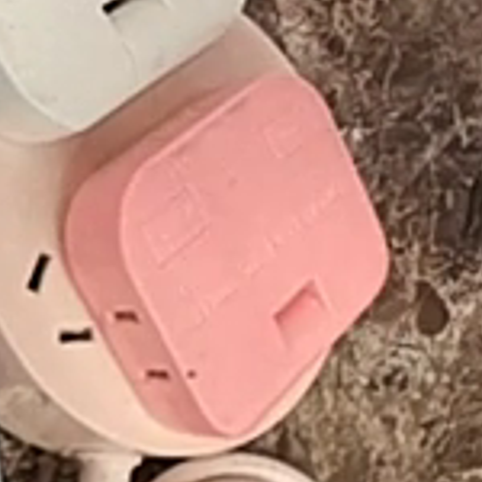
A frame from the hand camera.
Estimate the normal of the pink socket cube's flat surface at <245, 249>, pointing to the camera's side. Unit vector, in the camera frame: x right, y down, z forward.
x=0.70, y=-0.11, z=-0.71
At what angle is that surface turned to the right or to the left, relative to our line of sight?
Right by 45°.
